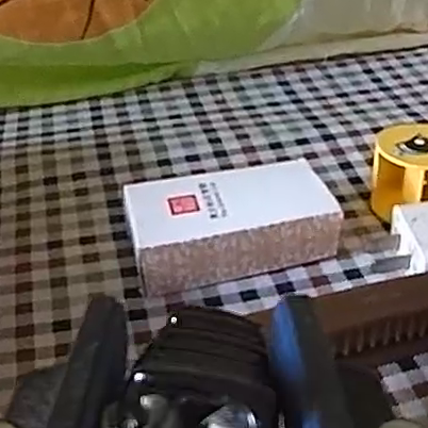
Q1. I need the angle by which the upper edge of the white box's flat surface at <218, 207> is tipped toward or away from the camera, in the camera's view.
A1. Away from the camera by 51°.

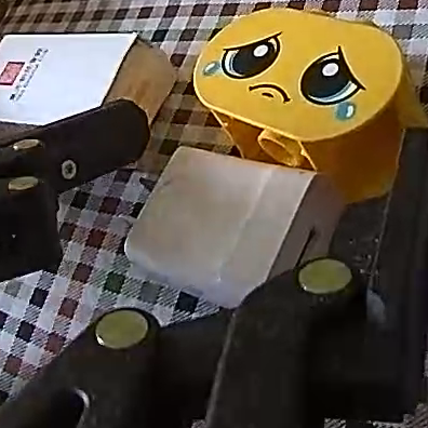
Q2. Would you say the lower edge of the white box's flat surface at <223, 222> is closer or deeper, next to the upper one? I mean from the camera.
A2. Closer.

